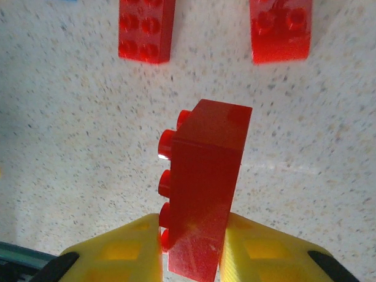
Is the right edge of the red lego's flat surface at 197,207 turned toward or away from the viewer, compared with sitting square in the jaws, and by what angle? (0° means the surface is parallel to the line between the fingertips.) 15° toward
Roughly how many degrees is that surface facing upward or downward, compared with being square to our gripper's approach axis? 3° down
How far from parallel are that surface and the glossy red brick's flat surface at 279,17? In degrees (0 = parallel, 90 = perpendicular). 4°
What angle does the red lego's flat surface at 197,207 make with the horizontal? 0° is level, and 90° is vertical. 7°
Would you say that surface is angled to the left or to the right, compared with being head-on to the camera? left
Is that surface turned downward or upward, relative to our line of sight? down
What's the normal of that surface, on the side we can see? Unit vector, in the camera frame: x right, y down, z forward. [-0.27, 0.49, -0.83]
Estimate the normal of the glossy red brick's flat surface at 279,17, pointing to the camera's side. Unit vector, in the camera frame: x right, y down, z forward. [-0.32, 0.45, -0.83]
